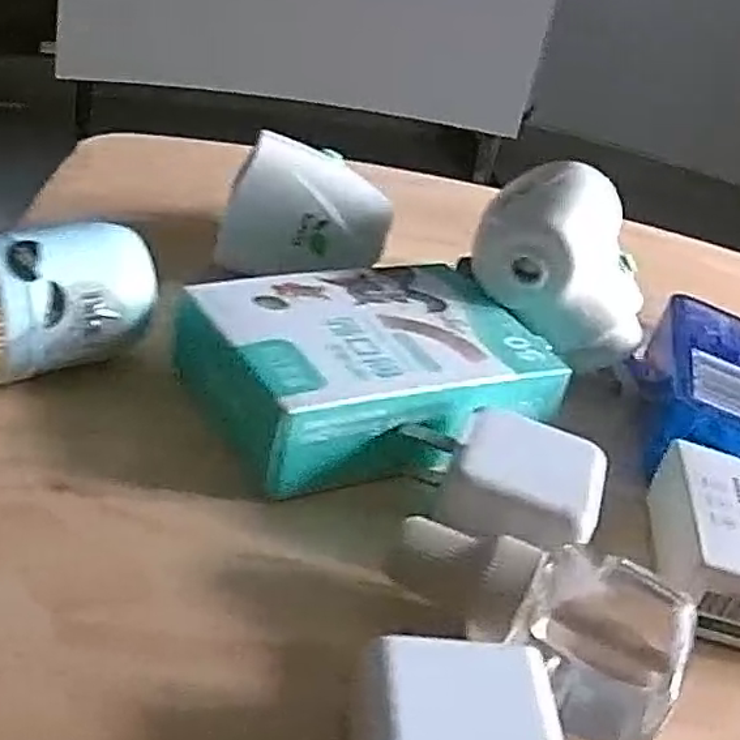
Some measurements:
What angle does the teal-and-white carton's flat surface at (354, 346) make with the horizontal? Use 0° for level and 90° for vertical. 1 degree
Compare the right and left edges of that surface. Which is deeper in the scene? right
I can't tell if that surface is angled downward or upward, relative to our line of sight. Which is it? up
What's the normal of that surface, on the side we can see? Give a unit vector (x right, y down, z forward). [0.19, -0.83, -0.52]
